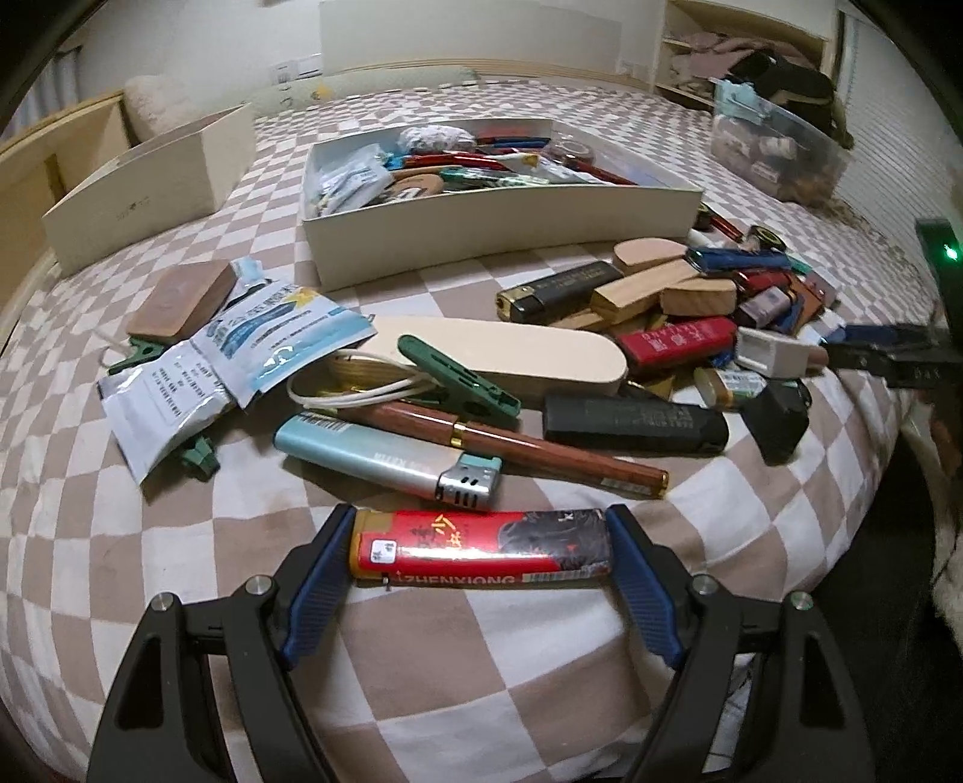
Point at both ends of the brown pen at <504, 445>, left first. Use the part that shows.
<340, 401> and <667, 486>
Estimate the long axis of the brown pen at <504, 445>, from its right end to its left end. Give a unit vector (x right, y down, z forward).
[-0.96, -0.24, 0.14]
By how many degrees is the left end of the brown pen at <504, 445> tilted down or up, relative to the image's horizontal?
Up by 15 degrees
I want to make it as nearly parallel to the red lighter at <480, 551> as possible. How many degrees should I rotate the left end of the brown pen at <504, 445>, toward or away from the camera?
Turn it toward the camera by 8 degrees
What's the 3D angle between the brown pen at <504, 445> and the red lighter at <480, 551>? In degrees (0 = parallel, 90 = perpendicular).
17 degrees
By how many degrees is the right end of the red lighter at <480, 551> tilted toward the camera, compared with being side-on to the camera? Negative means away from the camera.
-2
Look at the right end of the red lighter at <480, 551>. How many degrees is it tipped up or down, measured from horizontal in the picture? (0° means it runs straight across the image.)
0 degrees
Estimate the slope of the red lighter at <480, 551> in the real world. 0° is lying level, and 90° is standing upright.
2 degrees
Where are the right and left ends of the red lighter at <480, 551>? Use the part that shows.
<611, 544> and <349, 546>
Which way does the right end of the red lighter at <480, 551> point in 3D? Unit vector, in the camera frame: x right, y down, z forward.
[1.00, 0.01, 0.03]
